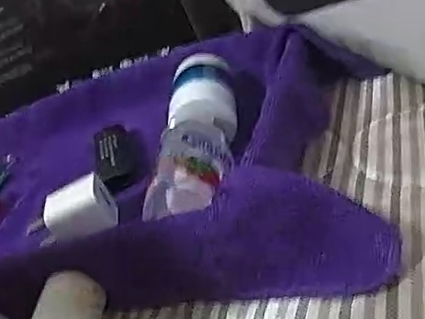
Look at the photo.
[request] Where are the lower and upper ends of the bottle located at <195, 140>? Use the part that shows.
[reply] <179, 226> and <212, 55>
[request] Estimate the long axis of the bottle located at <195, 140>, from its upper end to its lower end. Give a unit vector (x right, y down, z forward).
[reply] [-0.06, 0.52, -0.85]
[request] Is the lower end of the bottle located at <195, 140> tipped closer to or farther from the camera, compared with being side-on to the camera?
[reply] Closer to the camera
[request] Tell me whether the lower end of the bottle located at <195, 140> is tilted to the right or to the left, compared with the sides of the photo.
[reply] To the left
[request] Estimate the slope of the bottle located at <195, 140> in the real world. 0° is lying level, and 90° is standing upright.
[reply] 1 degree
